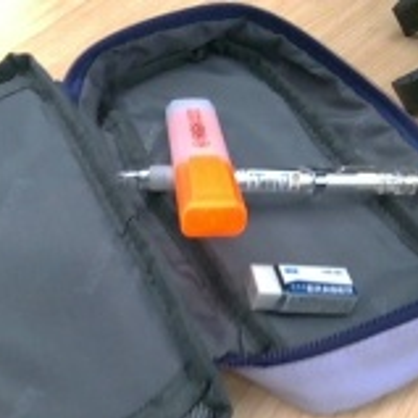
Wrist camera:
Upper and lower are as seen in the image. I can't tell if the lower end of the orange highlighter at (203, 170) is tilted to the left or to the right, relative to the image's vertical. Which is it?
right

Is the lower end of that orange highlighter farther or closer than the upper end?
closer

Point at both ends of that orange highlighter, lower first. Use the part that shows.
(218, 239) and (187, 96)

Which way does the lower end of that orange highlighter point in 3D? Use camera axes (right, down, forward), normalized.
[0.11, 0.50, -0.86]

